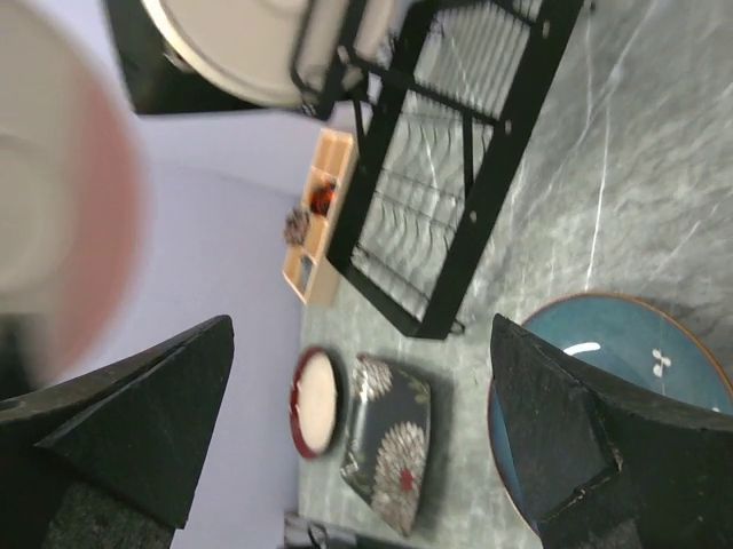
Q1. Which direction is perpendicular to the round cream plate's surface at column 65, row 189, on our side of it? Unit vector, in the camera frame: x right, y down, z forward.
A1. (0.94, 0.09, -0.33)

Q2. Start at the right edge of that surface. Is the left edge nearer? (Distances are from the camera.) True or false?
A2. True

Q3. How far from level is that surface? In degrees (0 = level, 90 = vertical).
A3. 49°

